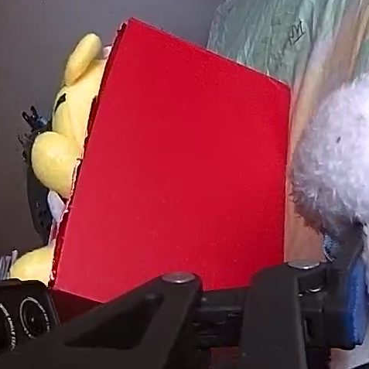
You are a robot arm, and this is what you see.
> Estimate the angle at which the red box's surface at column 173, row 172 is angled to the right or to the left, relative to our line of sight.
Right by 22°.
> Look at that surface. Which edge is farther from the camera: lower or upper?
Upper.
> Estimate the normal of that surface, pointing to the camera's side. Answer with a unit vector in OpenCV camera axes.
[0.35, -0.44, -0.83]
